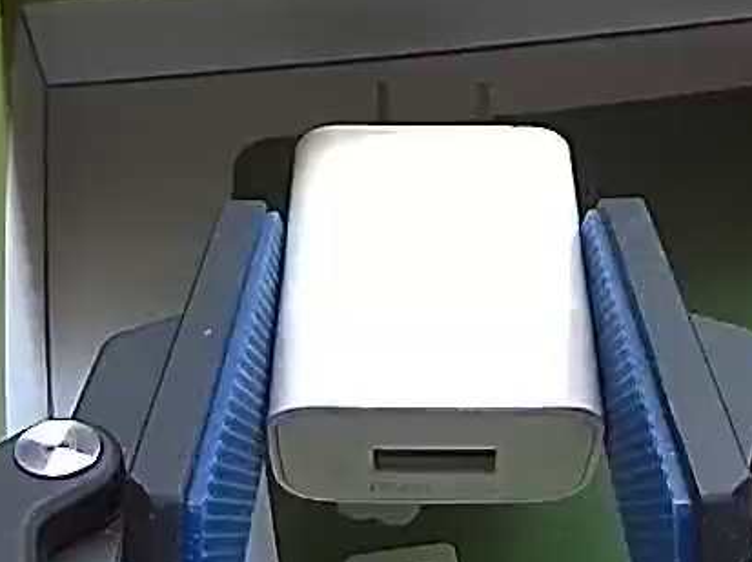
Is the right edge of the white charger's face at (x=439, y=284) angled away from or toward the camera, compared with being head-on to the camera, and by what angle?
1 degree toward
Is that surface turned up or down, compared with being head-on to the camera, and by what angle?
36 degrees up
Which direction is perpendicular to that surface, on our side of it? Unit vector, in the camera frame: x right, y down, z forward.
(-0.05, -0.59, -0.80)
